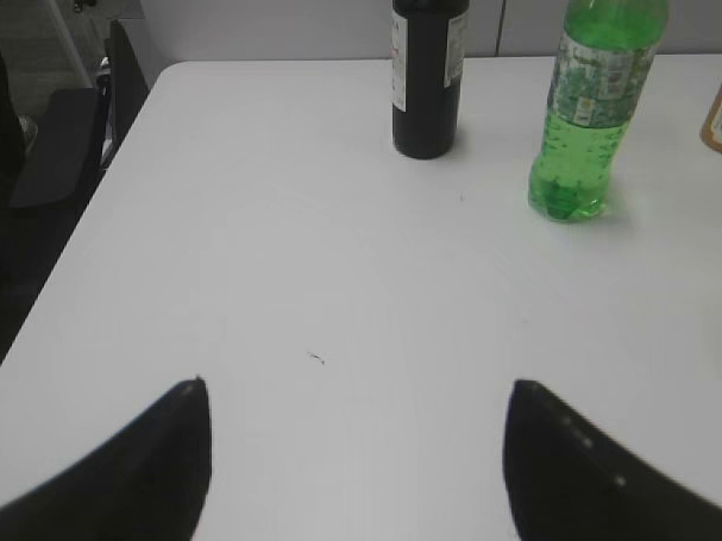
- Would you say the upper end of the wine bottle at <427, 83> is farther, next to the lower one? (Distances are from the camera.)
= no
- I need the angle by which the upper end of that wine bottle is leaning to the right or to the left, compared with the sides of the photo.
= 3 degrees right
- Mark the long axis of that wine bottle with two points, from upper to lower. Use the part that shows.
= <431, 0> and <423, 158>
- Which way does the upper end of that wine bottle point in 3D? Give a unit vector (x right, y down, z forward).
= x=-0.04, y=-0.68, z=-0.73
